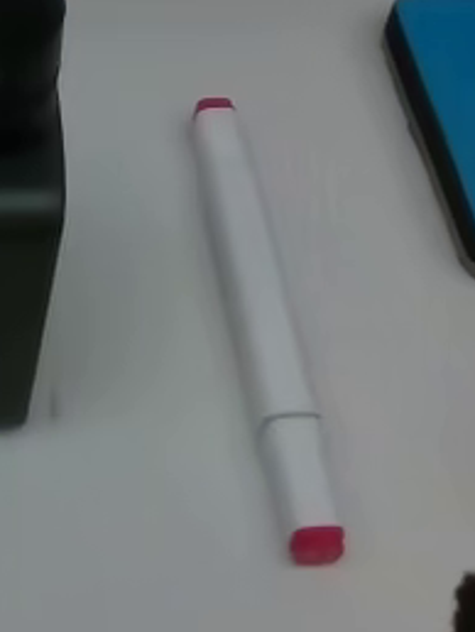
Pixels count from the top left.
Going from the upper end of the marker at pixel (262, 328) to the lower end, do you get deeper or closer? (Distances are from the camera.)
Closer.
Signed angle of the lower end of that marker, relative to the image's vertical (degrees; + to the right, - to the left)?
14
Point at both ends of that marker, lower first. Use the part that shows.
(321, 565) and (207, 99)
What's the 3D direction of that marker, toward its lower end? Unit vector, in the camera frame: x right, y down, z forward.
[0.18, 0.83, -0.53]
